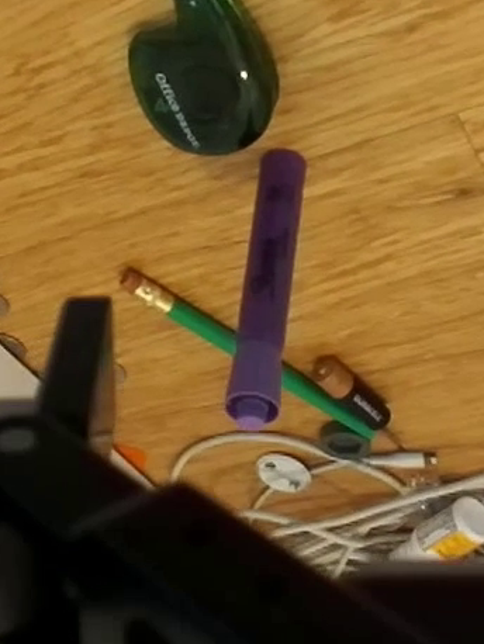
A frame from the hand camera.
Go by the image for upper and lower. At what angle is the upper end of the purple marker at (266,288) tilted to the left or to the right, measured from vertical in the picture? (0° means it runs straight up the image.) Right by 8 deg.
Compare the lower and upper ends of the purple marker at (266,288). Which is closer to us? Lower.
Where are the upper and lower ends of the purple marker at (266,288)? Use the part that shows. (285,149) and (247,430)
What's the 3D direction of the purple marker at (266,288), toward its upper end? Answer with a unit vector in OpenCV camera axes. [0.11, -0.73, 0.68]
